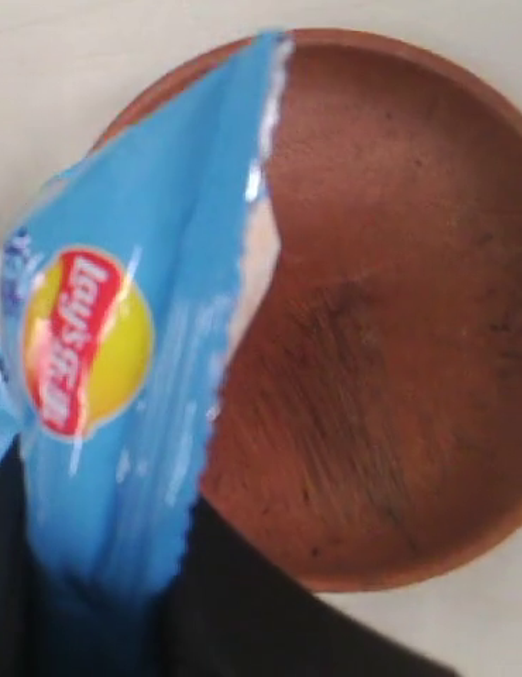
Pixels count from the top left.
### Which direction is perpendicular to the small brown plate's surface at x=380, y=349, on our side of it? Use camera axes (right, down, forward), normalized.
(-0.27, 0.07, -0.96)

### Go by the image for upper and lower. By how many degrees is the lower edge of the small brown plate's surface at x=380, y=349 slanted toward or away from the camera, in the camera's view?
Away from the camera by 5 degrees.

